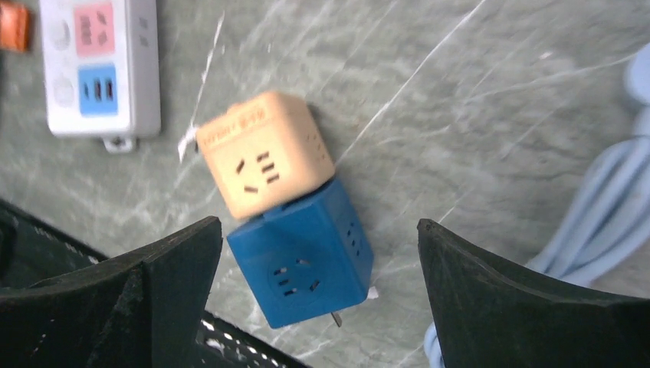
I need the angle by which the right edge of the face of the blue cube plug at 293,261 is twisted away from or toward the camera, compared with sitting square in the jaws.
11 degrees toward
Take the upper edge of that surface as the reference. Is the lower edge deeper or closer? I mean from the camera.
deeper
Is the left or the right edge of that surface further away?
left
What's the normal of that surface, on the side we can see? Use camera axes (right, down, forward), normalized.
(-0.22, 0.17, -0.96)
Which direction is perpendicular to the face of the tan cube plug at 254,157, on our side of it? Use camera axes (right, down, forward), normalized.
(-0.19, 0.17, -0.97)
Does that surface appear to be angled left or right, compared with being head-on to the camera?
left
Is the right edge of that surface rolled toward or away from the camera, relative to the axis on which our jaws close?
toward
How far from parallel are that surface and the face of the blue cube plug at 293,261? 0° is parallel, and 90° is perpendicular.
2 degrees
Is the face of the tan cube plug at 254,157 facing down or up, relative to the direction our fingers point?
up
